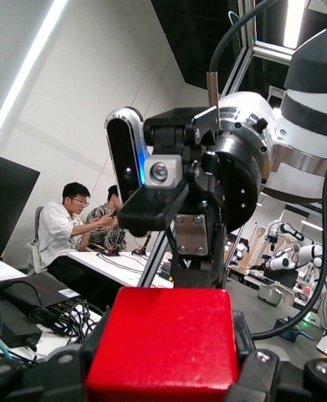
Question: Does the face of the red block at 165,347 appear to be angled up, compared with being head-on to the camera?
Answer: Yes

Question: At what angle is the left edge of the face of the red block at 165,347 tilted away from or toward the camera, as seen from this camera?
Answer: 3 deg away from the camera

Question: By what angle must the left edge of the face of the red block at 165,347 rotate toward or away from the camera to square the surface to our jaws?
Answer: Turn it 2 deg away from the camera

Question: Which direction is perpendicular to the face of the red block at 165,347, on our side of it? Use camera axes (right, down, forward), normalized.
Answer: x=-0.03, y=-0.89, z=-0.45

